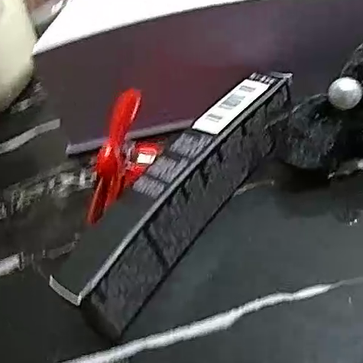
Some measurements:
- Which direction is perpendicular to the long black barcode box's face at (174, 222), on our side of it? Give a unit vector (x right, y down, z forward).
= [0.69, 0.24, -0.68]
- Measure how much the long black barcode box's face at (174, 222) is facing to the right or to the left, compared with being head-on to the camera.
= 46 degrees to the right
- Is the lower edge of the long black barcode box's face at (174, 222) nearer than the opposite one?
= No
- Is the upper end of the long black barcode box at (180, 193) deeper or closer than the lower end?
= Deeper
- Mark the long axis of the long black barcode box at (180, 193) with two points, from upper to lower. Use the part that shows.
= (290, 77) and (85, 320)
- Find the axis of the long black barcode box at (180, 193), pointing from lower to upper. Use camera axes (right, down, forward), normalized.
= [0.62, -0.68, 0.39]
